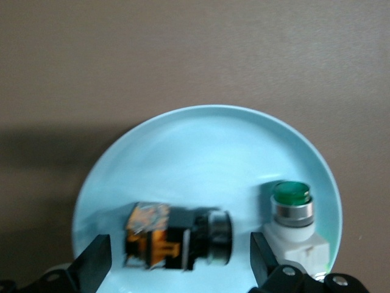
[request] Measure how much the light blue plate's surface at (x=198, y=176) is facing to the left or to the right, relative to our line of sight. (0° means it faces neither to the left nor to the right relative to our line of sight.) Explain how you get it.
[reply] Normal (right, down, forward): x=0.07, y=0.19, z=-0.98
Result: 5 degrees right.
